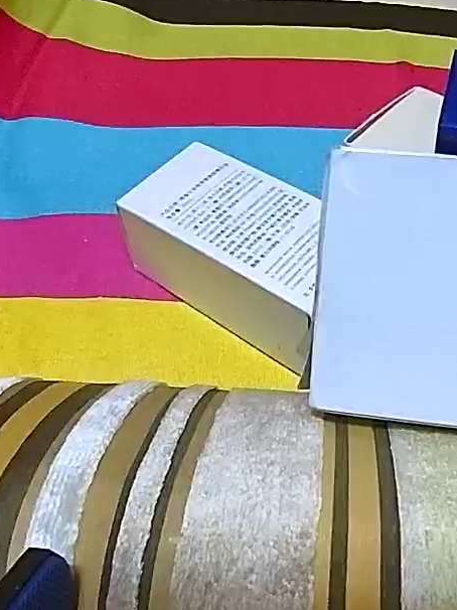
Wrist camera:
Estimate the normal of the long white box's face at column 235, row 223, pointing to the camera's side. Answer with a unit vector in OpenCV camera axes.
[-0.09, -0.61, -0.79]
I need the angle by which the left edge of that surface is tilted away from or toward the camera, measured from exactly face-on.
Away by 6°
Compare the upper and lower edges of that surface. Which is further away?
Upper
